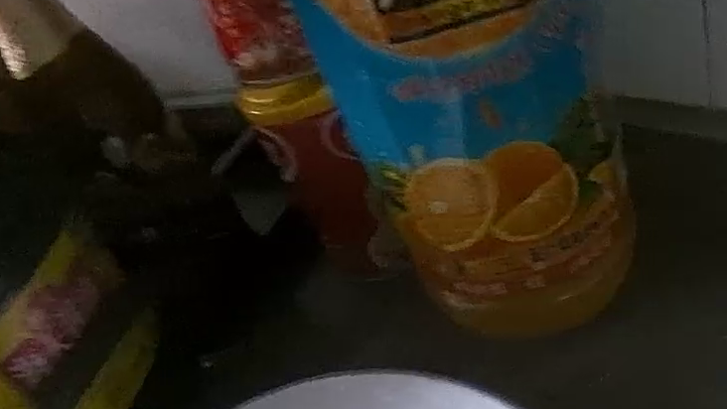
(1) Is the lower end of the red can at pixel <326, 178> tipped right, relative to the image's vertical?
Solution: Yes
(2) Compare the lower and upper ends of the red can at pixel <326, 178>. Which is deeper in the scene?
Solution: The lower end
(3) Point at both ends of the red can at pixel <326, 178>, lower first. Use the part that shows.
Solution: <385, 284> and <269, 71>
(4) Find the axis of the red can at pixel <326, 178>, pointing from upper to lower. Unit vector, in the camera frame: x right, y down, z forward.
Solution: x=0.39, y=0.73, z=0.56
